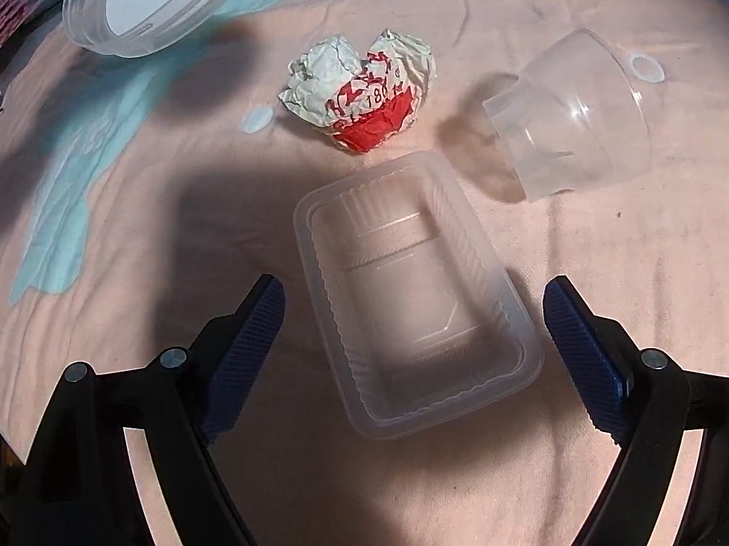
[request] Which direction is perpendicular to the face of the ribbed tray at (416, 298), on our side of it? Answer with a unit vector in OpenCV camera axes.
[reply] x=-0.23, y=-0.34, z=-0.91
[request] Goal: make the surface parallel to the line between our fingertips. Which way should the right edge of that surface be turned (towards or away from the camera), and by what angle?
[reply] Turn it away from the camera by 7 deg
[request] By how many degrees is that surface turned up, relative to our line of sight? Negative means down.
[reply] 16
